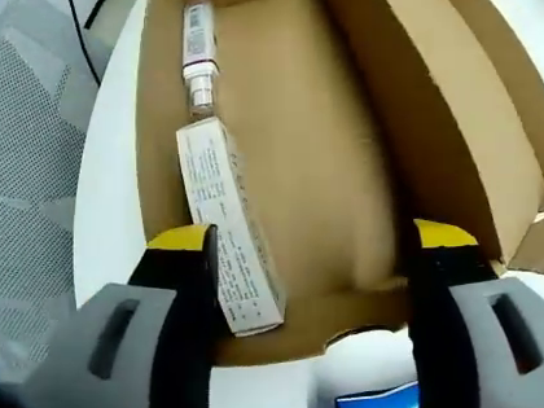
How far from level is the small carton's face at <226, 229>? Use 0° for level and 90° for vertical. 8°.
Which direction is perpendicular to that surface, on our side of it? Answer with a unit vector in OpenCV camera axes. (0.00, -0.13, -0.99)
